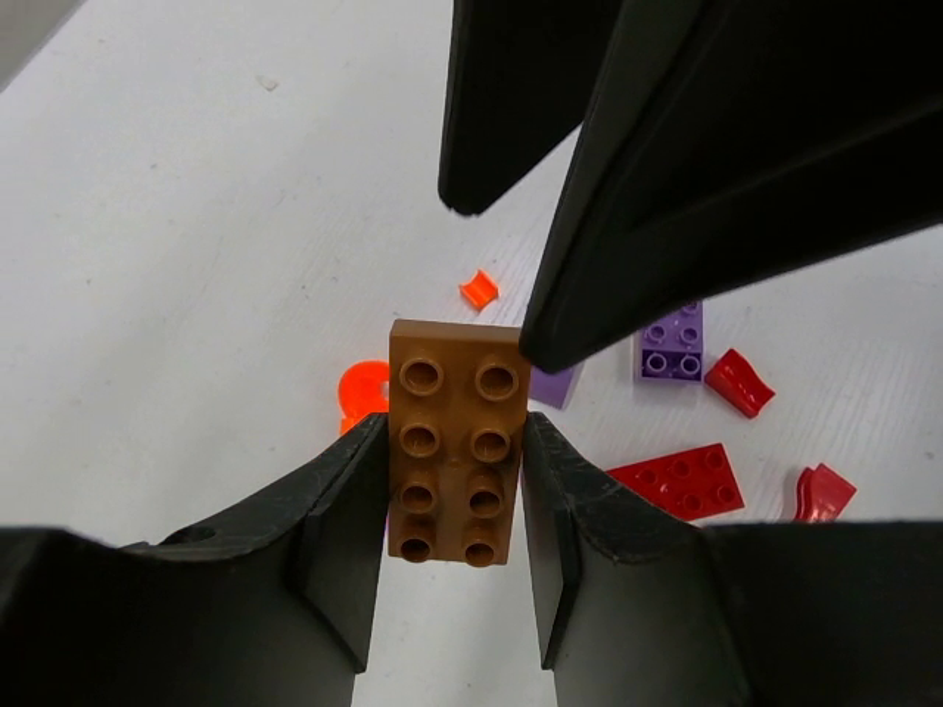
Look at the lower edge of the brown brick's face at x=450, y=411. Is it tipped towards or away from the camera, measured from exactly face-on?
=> Away from the camera
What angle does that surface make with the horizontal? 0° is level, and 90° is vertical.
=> 40 degrees
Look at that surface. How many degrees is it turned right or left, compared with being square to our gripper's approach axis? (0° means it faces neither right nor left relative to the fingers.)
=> Left by 1 degree
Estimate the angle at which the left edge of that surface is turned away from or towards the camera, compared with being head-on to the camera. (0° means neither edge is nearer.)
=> Away from the camera by 4 degrees
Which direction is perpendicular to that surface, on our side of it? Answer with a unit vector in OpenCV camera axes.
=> [-0.03, 0.36, -0.93]
